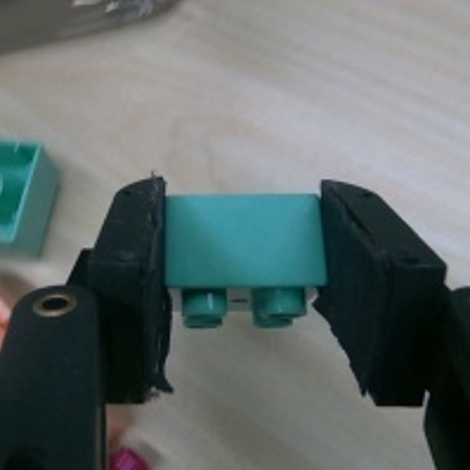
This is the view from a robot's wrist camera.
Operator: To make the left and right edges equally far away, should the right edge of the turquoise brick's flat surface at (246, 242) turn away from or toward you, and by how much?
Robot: Turn it 6° toward me
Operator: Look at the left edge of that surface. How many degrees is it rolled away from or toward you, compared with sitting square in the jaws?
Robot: 0°
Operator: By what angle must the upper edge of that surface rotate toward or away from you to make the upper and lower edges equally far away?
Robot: Turn it 17° toward me
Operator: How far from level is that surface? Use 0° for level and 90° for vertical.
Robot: 4°
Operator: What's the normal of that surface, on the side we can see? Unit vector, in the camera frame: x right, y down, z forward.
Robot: [0.07, -0.30, -0.95]
